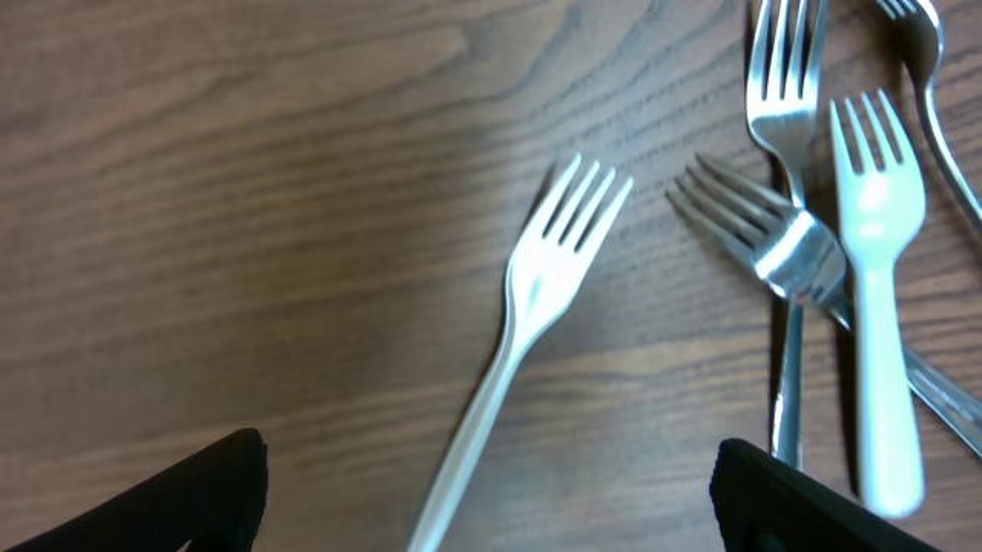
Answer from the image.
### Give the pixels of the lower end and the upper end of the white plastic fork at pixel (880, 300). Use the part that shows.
(885, 516) and (875, 92)

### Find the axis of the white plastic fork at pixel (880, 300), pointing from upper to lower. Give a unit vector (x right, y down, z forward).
[0.25, 0.92, 0.29]

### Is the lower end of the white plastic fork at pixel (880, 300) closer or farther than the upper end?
Farther

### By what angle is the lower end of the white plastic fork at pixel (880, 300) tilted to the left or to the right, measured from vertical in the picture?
Right by 1 deg

